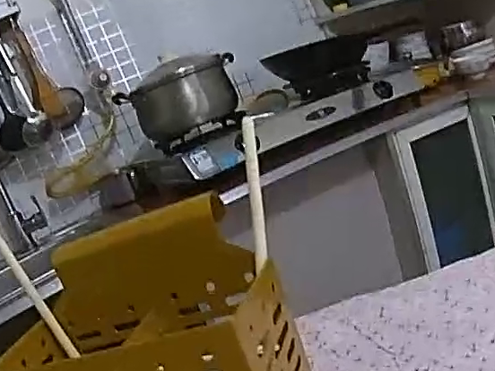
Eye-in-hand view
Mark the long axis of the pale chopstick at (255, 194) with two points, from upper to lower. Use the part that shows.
(247, 115) and (262, 273)
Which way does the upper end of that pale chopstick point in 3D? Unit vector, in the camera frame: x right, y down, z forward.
(-0.08, -0.93, 0.35)
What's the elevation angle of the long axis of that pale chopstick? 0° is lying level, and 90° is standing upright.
55°.
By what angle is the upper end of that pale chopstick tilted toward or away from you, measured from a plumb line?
Away by 33°.
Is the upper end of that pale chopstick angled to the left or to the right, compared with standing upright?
Right.
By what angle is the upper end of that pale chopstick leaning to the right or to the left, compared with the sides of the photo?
Left by 6°.
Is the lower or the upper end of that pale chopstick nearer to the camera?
Lower.
